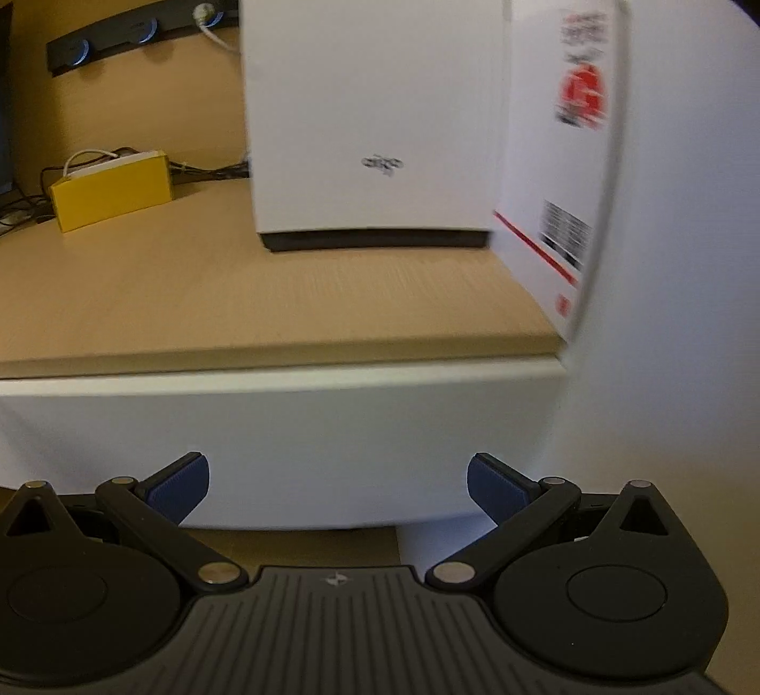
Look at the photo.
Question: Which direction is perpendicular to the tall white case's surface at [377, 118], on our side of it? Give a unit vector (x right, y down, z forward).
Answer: [0.15, 0.53, -0.83]

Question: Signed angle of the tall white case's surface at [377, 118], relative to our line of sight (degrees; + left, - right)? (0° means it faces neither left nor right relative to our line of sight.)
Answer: -9

